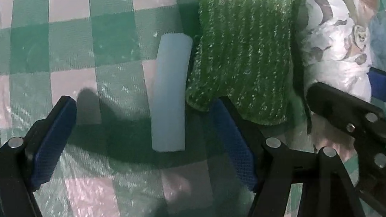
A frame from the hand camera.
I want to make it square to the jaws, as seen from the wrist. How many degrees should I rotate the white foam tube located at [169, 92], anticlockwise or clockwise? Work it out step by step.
Ends: upper [172, 33]; lower [164, 152]
Axis, lower to upper (right, down, forward): (0.06, -0.99, -0.10)
Fingers: (-0.22, -0.55, 0.81)
Result: Turn it anticlockwise by 4 degrees.
